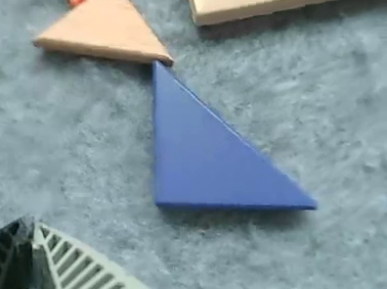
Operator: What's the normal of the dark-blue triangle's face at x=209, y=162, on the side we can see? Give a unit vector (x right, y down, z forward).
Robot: (0.08, -0.18, -0.98)
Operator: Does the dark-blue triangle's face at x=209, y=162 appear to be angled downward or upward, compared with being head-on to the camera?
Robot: Up
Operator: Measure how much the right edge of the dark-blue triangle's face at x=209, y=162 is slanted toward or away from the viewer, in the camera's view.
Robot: 6 degrees away
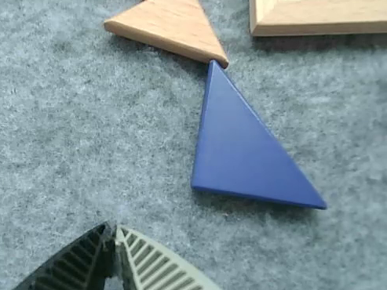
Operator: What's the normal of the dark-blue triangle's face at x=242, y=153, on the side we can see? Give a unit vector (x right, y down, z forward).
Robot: (0.10, -0.18, -0.98)
